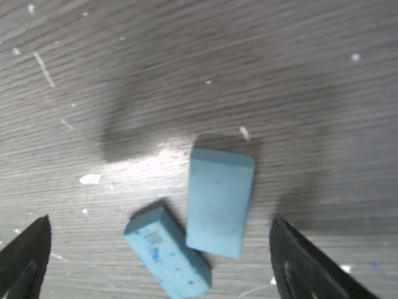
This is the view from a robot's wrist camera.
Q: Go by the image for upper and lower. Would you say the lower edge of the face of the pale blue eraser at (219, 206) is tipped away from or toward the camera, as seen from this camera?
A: Away
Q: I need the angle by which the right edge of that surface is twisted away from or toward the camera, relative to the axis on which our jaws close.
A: 16 deg toward
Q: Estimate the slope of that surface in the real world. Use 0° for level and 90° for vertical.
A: 4 deg
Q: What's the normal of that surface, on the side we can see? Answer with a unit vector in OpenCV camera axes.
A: (-0.16, 0.44, -0.88)
